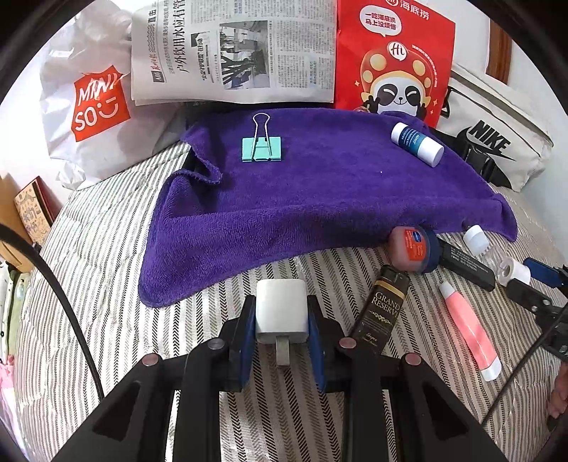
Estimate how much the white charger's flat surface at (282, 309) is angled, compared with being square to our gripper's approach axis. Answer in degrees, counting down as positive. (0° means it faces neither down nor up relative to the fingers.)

-45

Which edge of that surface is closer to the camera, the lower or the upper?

the lower edge

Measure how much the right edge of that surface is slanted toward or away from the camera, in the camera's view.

away from the camera by 4°

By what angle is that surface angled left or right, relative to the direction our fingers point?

right by 3°

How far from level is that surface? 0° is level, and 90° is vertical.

9°

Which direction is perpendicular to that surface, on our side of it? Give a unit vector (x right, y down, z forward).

x=0.07, y=-0.55, z=-0.83

